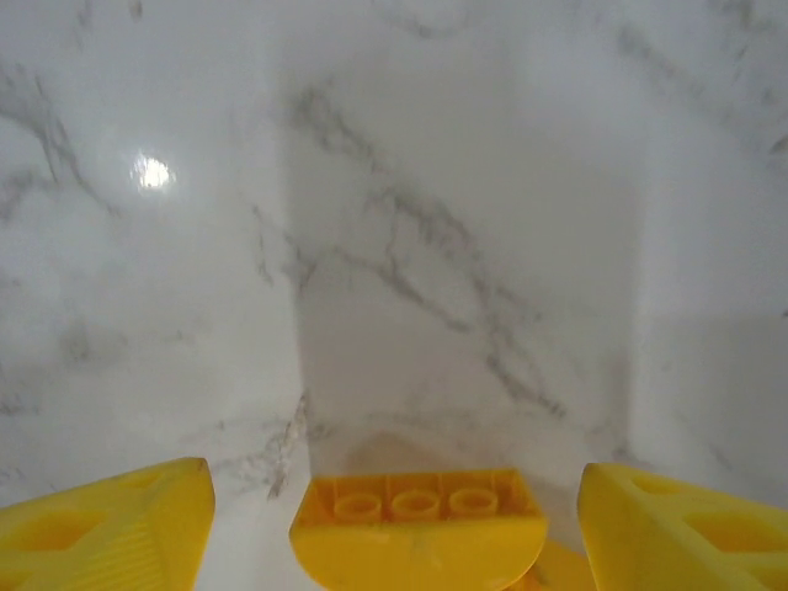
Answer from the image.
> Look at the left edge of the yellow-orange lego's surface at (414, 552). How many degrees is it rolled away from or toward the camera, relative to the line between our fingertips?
0 degrees
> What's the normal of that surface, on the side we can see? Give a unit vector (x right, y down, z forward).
x=-0.01, y=0.03, z=-1.00
